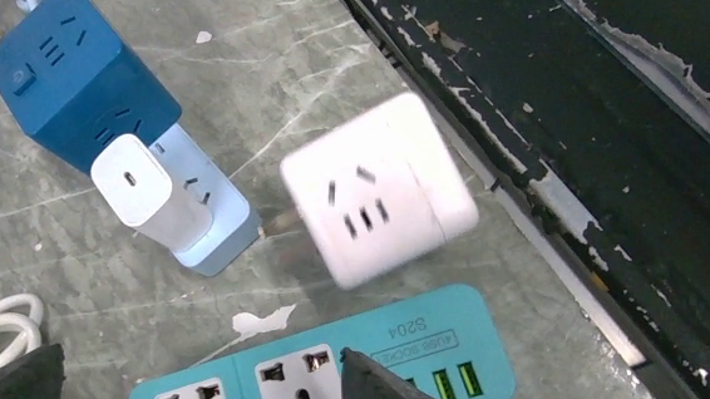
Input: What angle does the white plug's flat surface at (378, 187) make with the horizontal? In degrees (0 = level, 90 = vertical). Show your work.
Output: Normal (right, down, forward): [0.03, -0.09, -1.00]
Up: [-0.16, -0.36, -0.92]
Result: 19°
